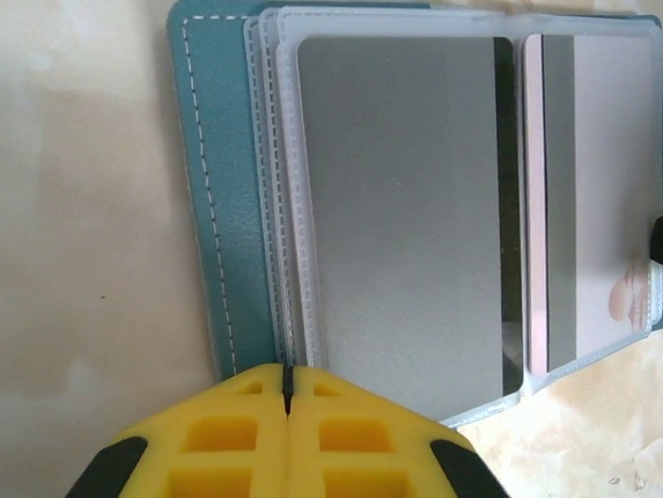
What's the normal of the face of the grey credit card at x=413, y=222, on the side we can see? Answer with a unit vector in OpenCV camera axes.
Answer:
x=0.47, y=0.14, z=-0.87
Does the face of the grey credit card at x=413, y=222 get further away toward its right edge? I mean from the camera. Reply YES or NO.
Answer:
YES
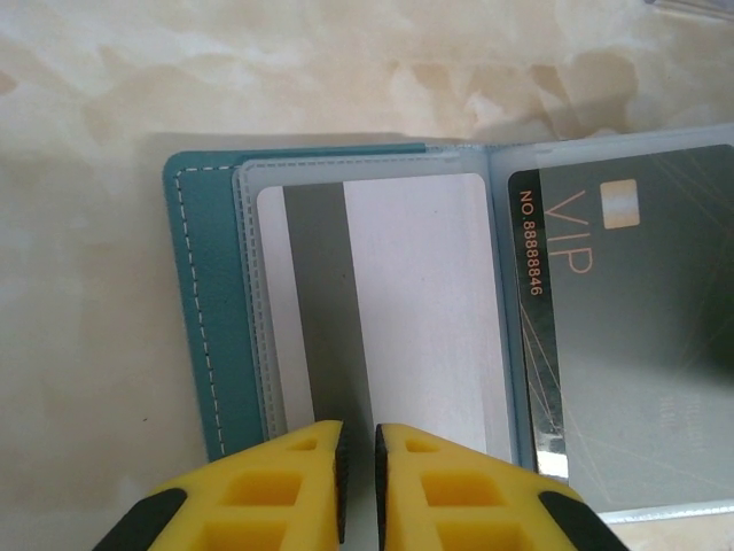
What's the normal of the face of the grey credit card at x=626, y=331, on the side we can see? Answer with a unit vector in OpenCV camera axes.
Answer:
x=0.00, y=0.07, z=-1.00
